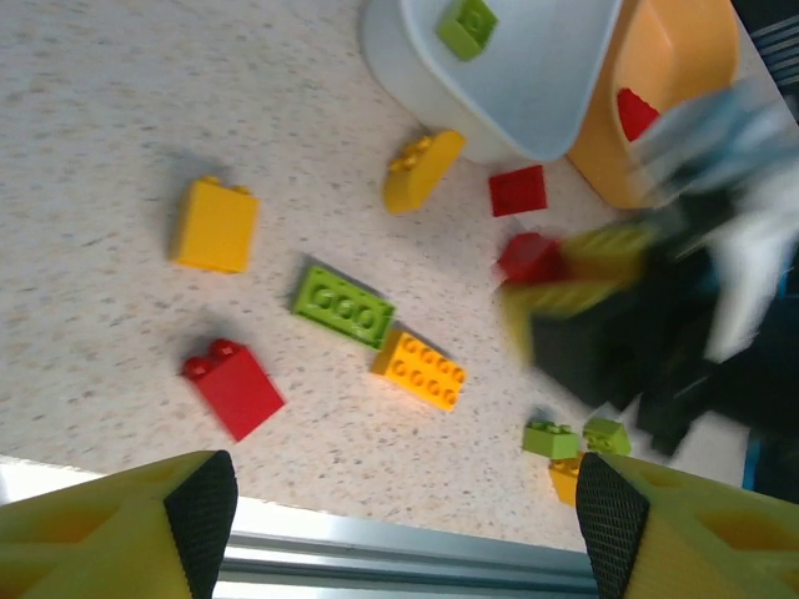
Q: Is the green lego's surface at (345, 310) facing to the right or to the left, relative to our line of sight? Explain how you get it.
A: Normal (right, down, forward): (0.53, 0.11, -0.84)
Result: right
